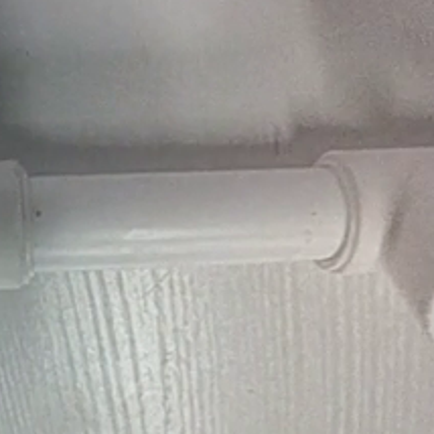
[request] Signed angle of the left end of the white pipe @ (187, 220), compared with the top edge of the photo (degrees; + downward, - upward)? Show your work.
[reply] Ends: left (29, 225); right (346, 212)
Result: 2
